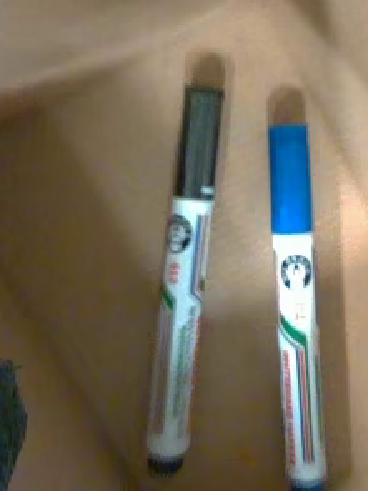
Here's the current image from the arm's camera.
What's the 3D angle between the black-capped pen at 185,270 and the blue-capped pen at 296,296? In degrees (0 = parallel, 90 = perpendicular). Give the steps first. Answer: Ends: upper 207,86; lower 162,473
Axis, lower to upper (right, down, forward): [0.10, -0.98, -0.16]
Other ends: upper 286,123; lower 307,490
Other axis, lower to upper: [-0.07, -0.99, -0.14]
Result: 10°
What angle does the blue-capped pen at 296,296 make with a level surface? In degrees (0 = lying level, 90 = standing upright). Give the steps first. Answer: Ends: upper 286,123; lower 307,490
Axis, lower to upper (right, down, forward): [-0.07, -0.99, -0.14]
Up: [-0.06, 0.18, -0.98]
Result: 2°
